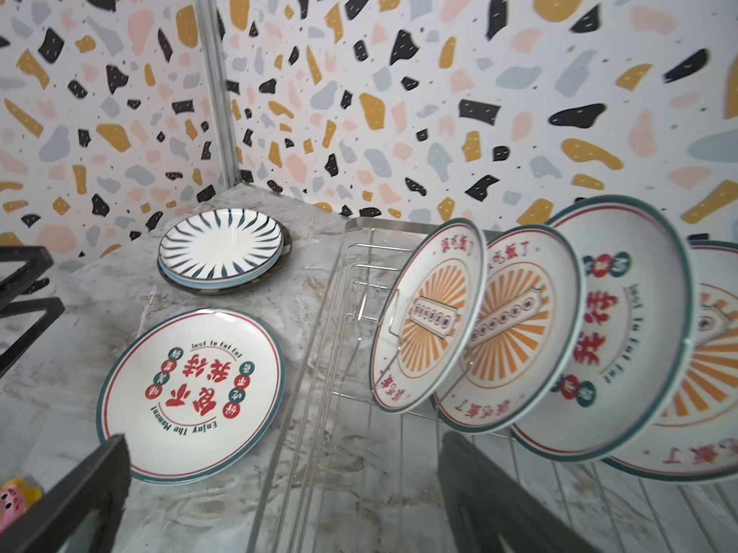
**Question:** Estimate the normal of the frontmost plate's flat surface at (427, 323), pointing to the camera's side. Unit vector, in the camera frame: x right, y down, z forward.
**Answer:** x=-0.88, y=-0.41, z=-0.24

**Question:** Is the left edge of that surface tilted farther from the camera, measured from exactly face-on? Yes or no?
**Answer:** yes

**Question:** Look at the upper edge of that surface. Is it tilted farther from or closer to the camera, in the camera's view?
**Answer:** farther

